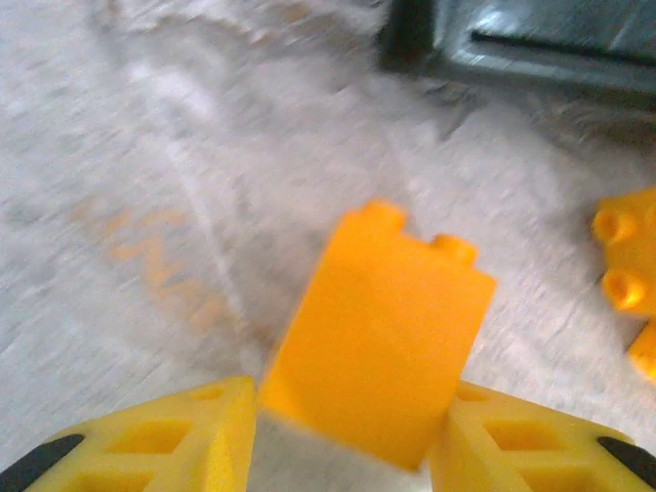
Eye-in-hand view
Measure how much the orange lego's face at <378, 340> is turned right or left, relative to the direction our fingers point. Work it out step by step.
Normal (right, down, forward): (0.00, -0.05, -1.00)
Fingers: (0.02, -0.43, 0.90)
Result: right by 2°
